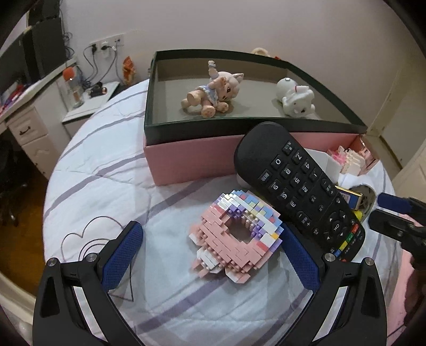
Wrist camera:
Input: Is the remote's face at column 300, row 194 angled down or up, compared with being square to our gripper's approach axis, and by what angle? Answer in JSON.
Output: {"direction": "up", "degrees": 13}
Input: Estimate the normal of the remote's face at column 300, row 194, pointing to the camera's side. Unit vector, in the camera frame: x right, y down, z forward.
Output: x=-0.11, y=0.03, z=-0.99
